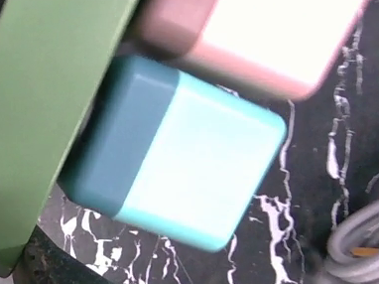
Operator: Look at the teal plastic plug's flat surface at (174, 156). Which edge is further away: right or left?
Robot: the right edge
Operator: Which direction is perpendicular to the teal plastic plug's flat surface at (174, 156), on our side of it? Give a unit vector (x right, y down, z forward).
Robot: [0.47, 0.15, -0.87]
